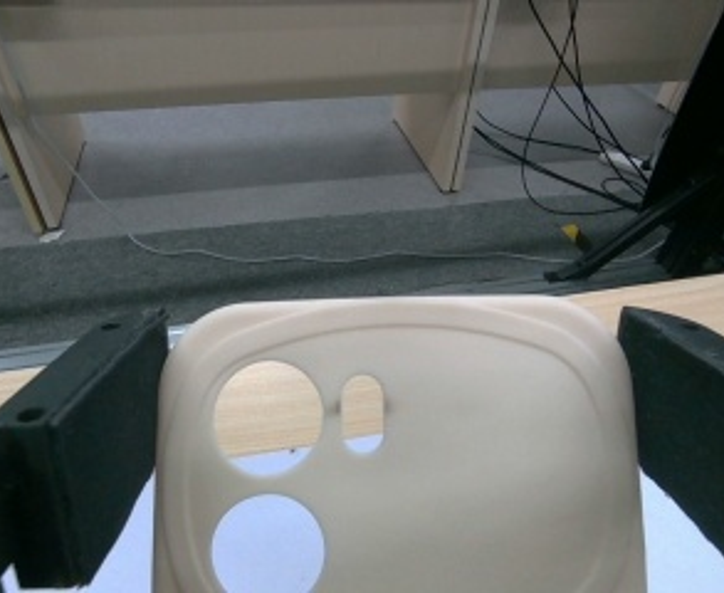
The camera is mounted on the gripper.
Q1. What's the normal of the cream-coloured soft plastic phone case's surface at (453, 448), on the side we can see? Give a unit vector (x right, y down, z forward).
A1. x=0.02, y=-0.01, z=-1.00

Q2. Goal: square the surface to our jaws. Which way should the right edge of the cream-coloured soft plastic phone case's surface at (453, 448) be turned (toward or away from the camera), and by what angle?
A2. 0 degrees.

